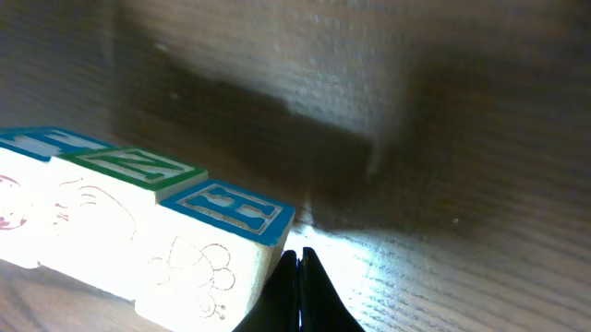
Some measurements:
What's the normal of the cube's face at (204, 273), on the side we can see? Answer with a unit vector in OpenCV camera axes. [-0.24, 0.17, -0.96]
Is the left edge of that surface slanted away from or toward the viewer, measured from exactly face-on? Away.
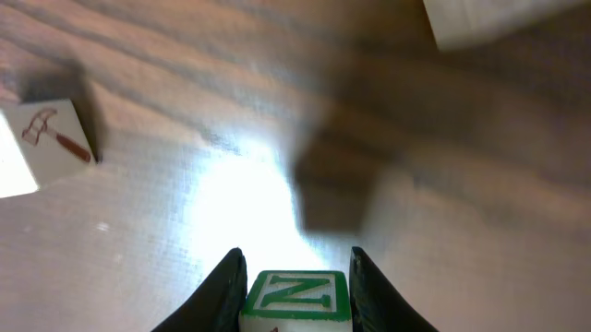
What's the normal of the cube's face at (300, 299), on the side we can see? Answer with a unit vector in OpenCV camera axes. [-0.02, -0.98, -0.18]
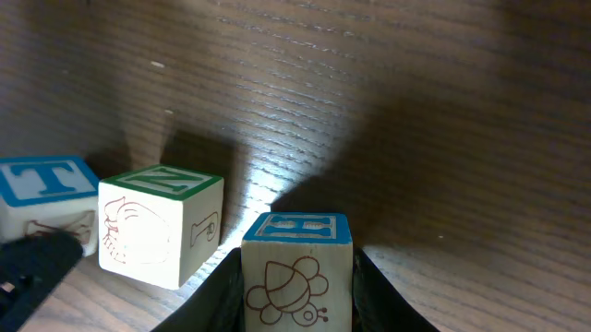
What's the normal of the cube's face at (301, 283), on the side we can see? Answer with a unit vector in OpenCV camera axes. [-0.09, 0.04, -1.00]
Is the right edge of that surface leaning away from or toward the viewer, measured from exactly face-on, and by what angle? 4° toward.
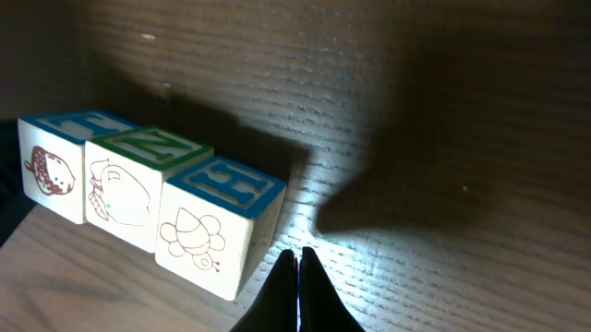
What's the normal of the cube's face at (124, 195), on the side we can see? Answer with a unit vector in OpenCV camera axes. [-0.30, 0.26, -0.92]
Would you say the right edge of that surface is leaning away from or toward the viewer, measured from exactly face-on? Toward.
